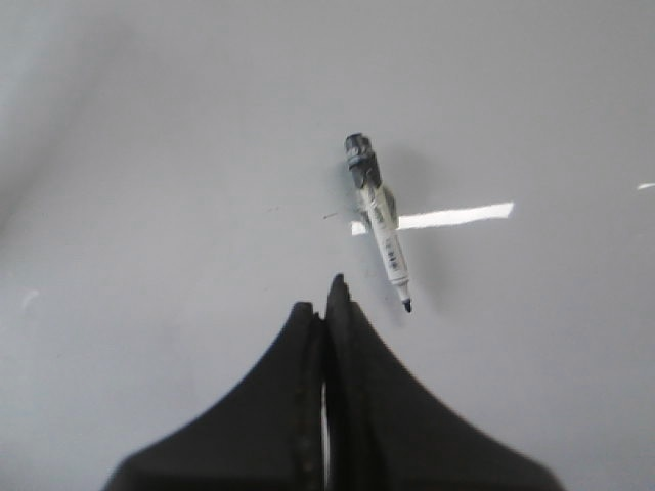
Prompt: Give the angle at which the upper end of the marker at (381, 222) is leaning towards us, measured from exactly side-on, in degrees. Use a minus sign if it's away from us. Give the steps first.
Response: Ends: upper (354, 134); lower (409, 311)
Axis, lower to upper (right, down, forward): x=-0.30, y=-0.95, z=-0.09
Result: 5

